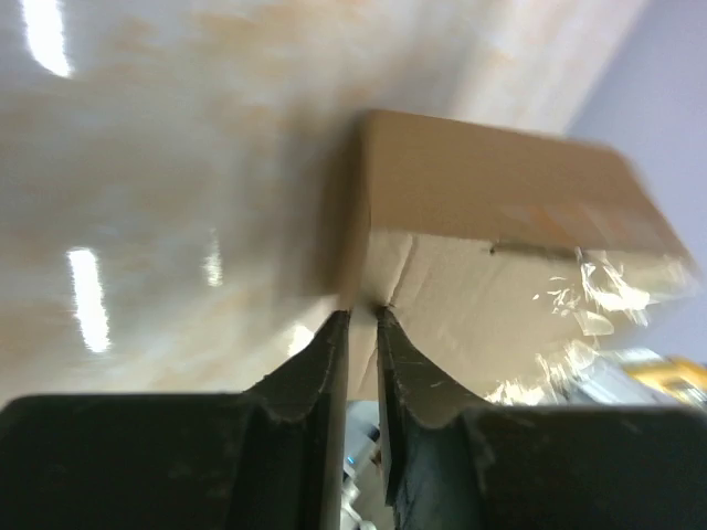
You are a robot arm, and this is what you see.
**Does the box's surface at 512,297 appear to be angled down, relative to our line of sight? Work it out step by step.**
Normal (right, down, forward): (0.03, 0.72, -0.70)
Result: Yep.

